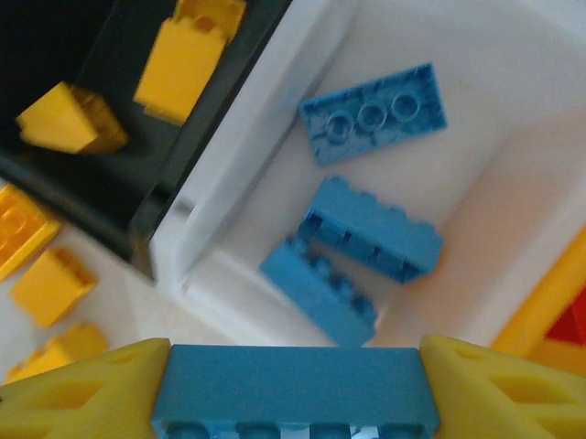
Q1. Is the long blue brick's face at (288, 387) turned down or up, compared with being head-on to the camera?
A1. Up

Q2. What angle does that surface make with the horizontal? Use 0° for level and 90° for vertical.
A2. 59°

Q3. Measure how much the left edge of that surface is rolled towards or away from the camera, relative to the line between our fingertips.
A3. Away from the camera by 2°

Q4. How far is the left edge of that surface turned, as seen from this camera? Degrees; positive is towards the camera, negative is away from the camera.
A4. -3

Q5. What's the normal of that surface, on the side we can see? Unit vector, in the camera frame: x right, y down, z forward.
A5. x=-0.04, y=-0.79, z=-0.61

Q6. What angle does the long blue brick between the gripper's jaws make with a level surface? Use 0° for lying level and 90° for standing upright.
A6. 5°

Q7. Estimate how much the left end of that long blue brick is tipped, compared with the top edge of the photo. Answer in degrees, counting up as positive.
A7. -1

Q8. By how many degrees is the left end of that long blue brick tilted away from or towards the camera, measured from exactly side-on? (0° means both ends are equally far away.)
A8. Away from the camera by 2°

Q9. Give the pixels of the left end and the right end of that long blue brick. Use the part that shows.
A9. (155, 392) and (433, 388)

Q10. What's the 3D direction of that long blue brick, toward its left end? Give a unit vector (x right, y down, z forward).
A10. x=-1.00, y=0.03, z=0.02

